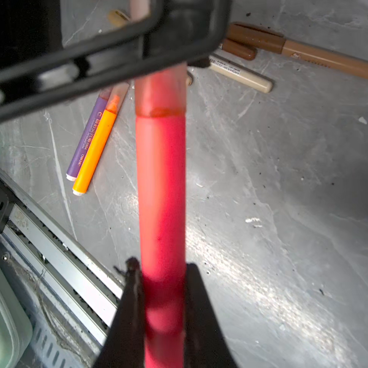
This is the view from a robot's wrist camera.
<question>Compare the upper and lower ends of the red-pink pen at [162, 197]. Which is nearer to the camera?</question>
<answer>the upper end</answer>
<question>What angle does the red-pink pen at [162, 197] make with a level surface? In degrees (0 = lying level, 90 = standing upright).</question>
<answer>16 deg</answer>
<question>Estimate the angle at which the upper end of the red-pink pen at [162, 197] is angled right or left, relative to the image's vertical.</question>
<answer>left by 1 deg</answer>
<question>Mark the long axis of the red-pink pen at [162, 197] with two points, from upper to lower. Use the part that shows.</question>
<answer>[160, 63] and [165, 367]</answer>
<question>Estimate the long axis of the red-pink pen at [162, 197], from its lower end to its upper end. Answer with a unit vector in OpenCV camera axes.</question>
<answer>(0.00, -0.94, -0.33)</answer>
